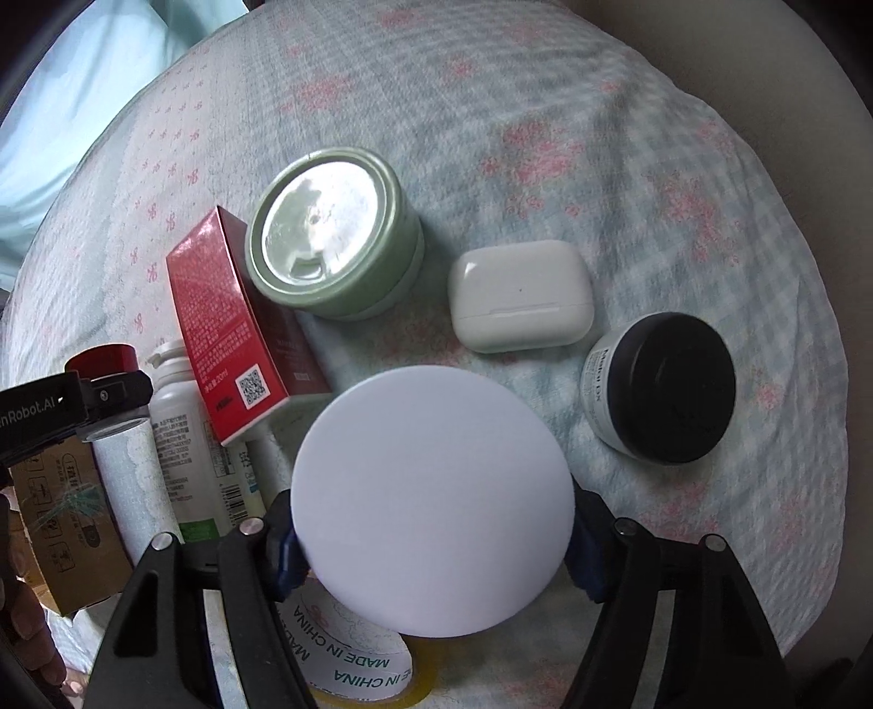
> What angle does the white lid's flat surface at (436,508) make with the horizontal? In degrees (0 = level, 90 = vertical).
10°
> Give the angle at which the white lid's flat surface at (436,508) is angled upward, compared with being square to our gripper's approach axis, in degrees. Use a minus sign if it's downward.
26
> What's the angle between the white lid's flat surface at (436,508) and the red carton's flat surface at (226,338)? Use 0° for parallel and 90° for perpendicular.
11°
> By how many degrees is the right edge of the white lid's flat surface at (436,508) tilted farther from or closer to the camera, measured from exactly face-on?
2° closer
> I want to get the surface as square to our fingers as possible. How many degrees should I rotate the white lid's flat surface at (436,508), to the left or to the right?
turn it 2° right
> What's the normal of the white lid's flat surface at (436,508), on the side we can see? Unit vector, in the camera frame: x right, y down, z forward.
x=-0.03, y=-0.26, z=-0.97
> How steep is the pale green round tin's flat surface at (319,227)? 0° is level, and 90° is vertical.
5°
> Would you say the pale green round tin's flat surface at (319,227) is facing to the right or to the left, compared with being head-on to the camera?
left
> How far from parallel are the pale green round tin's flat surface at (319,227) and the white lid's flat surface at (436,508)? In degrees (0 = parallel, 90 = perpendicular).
15°
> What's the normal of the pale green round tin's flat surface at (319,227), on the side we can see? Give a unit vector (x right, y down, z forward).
x=-0.18, y=-0.05, z=-0.98
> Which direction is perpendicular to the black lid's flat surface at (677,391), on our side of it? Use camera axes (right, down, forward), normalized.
x=-0.20, y=-0.04, z=-0.98
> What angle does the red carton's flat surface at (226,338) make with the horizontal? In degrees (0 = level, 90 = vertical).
2°
